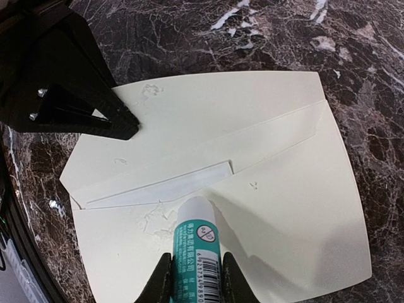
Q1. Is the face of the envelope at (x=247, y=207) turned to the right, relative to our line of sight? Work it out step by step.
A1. Normal (right, down, forward): [-0.35, -0.10, -0.93]
Result: No.

